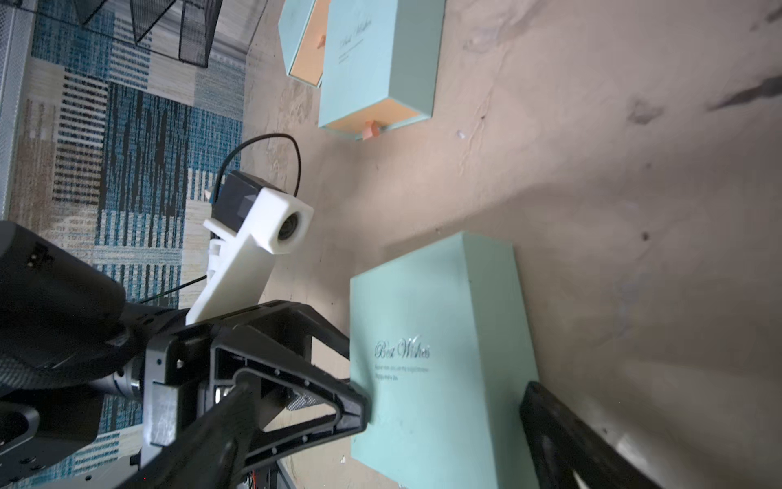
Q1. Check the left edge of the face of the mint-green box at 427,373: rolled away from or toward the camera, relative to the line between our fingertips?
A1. Away from the camera.

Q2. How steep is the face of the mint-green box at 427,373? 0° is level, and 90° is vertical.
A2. 6 degrees.

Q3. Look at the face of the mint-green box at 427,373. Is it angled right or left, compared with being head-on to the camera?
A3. Left.

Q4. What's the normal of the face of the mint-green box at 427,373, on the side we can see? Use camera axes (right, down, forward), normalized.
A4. x=-0.79, y=-0.14, z=-0.60

